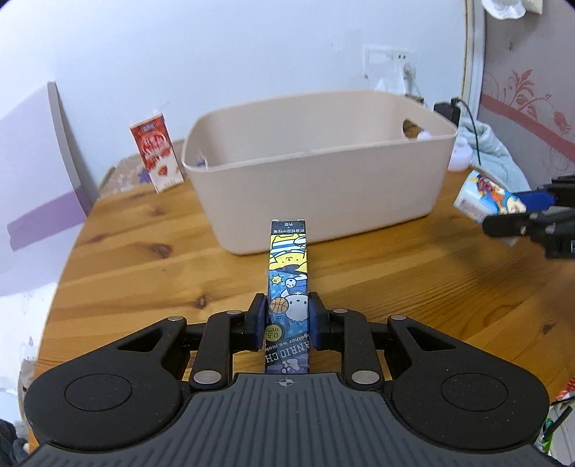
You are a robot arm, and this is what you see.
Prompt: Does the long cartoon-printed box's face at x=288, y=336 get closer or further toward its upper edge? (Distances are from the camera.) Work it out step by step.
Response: Normal (right, down, forward): x=-0.06, y=-0.55, z=-0.83
Result: further

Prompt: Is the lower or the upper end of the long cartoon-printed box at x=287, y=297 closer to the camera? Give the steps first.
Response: Ends: lower x=284, y=374; upper x=291, y=220
Axis, upper to lower (right, down, forward): x=-0.04, y=0.78, z=-0.62
Result: the lower end

